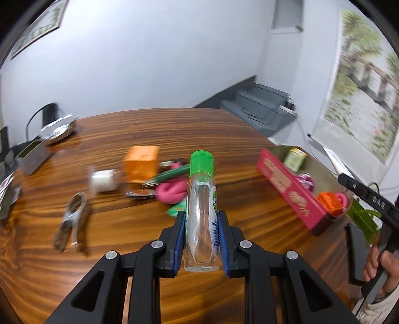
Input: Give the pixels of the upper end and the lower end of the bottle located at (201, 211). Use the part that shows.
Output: (201, 150) and (201, 271)
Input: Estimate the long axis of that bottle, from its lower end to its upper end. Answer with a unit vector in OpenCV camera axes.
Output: x=0.01, y=-0.73, z=0.68
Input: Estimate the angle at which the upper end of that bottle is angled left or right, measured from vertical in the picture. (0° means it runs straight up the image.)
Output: 0 degrees
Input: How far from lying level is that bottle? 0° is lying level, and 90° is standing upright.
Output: 13 degrees
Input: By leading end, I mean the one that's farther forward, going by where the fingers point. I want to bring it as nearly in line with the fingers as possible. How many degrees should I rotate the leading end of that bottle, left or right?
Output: 0 degrees
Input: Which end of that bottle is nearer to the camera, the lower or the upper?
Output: the lower end
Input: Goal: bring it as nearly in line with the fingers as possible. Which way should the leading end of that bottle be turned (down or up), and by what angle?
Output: turn it down by 37 degrees
